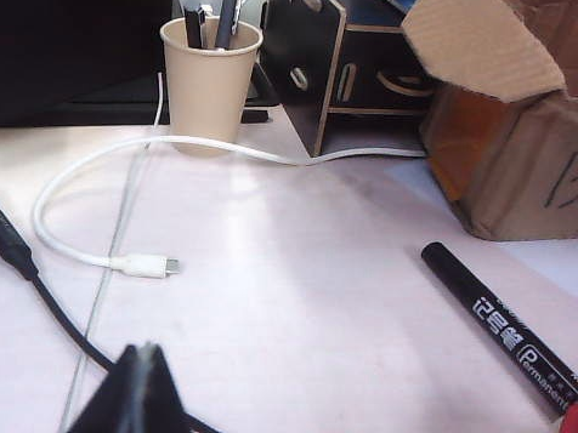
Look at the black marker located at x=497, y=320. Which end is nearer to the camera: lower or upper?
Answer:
The lower end.
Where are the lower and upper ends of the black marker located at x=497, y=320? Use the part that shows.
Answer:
x=575, y=405 and x=427, y=246
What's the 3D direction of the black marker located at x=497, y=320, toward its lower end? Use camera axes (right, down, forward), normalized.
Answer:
(0.39, 0.59, -0.71)
